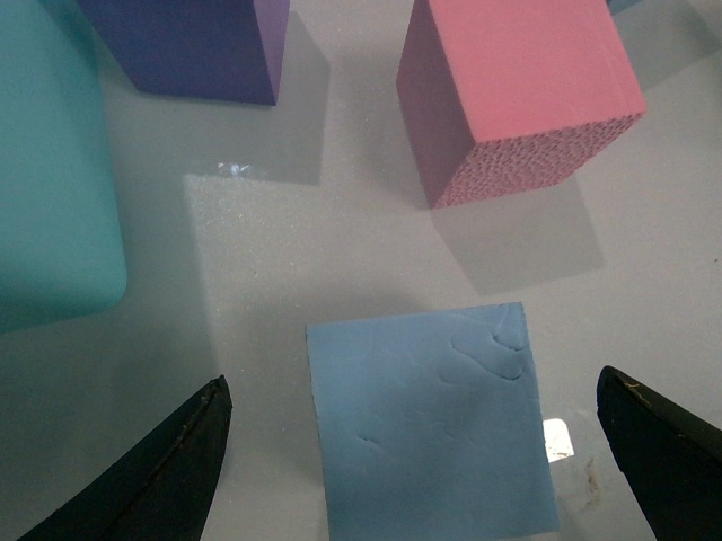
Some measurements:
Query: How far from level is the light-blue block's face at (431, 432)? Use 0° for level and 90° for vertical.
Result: 2 degrees.
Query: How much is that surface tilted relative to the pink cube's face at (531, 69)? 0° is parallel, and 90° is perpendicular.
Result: 2 degrees.
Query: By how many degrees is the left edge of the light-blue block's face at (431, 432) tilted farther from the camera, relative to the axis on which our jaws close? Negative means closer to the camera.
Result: -2
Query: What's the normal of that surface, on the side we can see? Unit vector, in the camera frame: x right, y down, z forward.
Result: x=0.05, y=-0.23, z=-0.97
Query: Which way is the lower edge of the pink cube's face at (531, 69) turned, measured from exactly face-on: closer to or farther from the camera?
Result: Closer to the camera.
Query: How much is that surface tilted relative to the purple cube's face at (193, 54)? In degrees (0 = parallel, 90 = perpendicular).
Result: 88 degrees.
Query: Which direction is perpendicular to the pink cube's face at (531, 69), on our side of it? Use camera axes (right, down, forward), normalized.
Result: x=0.06, y=-0.19, z=-0.98
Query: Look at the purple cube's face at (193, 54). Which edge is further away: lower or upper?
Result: The lower edge.
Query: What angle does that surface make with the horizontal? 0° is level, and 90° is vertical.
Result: 87 degrees.
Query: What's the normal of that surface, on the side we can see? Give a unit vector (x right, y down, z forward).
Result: x=-0.07, y=0.98, z=-0.16
